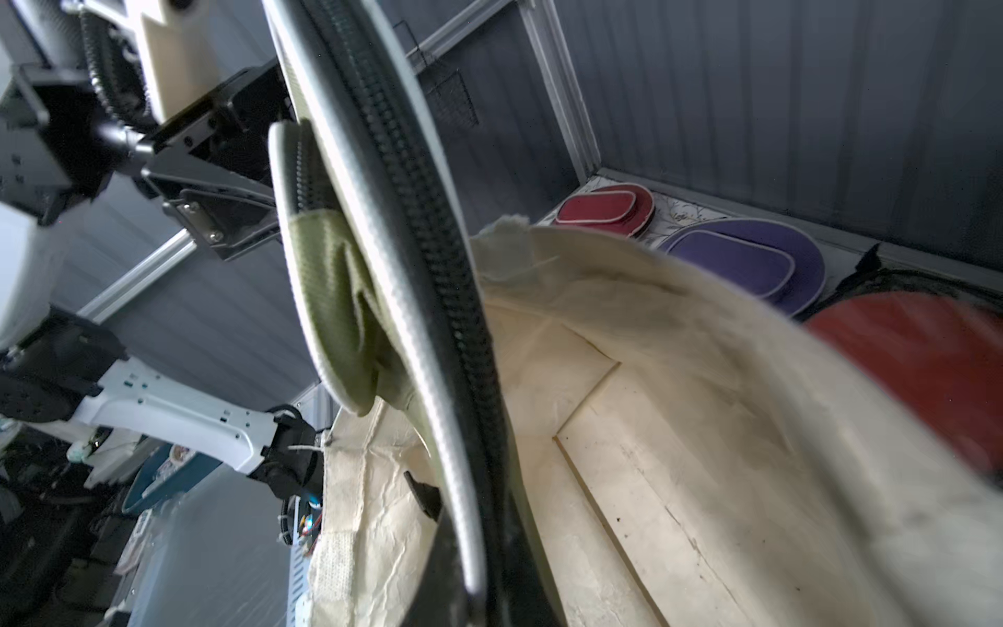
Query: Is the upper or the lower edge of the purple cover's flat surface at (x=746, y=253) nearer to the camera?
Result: the lower edge
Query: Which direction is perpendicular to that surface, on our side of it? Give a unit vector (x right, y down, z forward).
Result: [-0.46, -0.62, -0.63]
